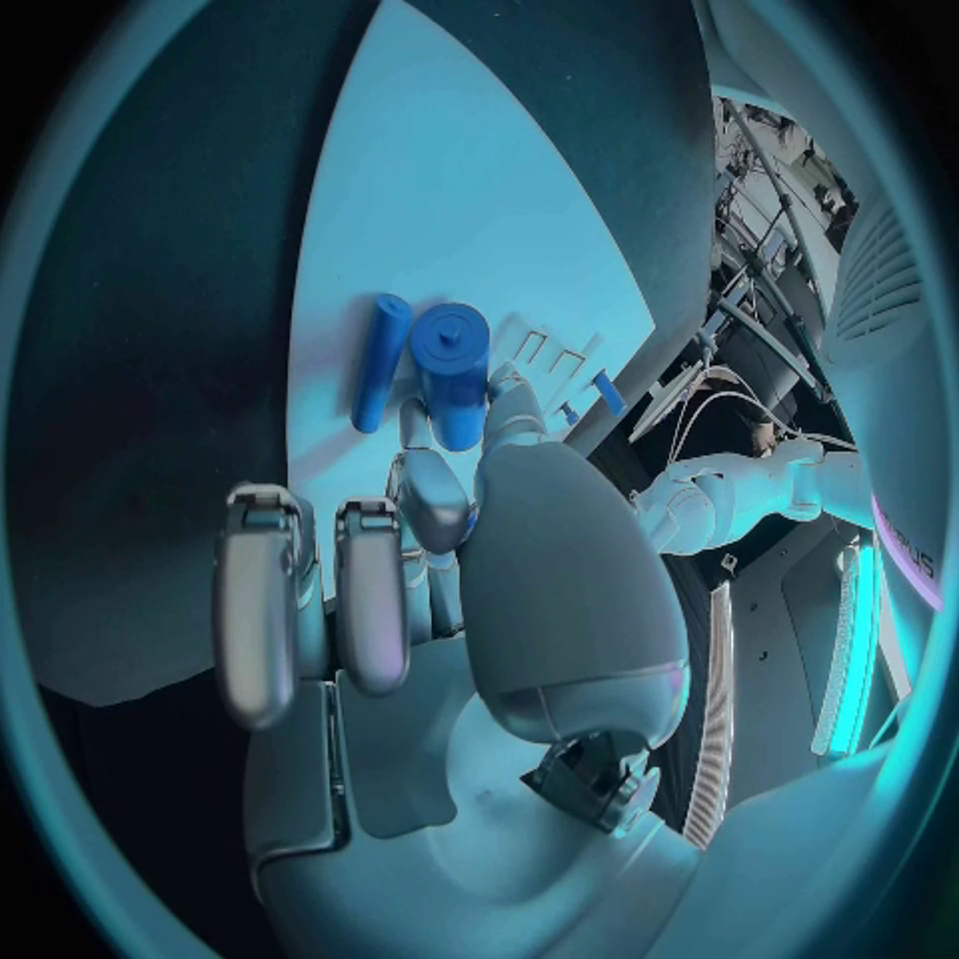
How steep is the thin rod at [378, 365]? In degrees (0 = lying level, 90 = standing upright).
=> 2°
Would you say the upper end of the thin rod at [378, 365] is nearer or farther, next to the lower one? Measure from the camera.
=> nearer
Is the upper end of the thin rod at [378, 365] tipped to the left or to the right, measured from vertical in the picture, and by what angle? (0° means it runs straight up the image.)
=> 16° right
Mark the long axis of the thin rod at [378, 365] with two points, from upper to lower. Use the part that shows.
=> [398, 298] and [361, 432]
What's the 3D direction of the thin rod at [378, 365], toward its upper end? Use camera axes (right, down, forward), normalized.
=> [0.50, -0.58, -0.65]
